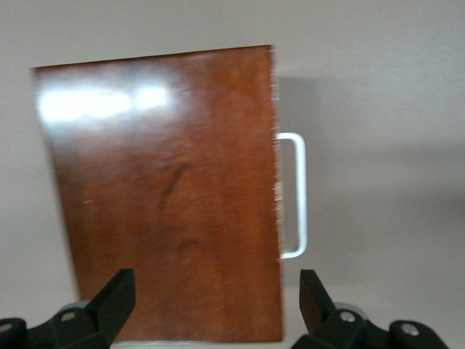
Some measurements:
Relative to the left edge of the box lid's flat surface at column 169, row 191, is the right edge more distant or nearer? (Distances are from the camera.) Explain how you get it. Normal (right, down, forward): [-0.09, 0.19, -0.98]
Result: Nearer
